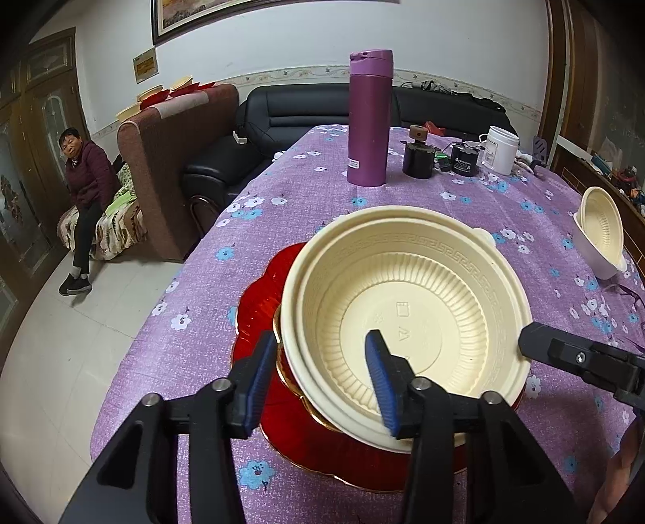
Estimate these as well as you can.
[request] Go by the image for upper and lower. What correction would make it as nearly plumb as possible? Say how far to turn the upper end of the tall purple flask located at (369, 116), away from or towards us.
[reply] turn it 6° towards us
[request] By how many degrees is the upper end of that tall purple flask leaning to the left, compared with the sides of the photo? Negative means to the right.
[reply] -2
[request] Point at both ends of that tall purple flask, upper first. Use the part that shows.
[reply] (370, 48) and (366, 186)
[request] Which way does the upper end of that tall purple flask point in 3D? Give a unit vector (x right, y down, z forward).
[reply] [-0.02, -0.79, -0.61]
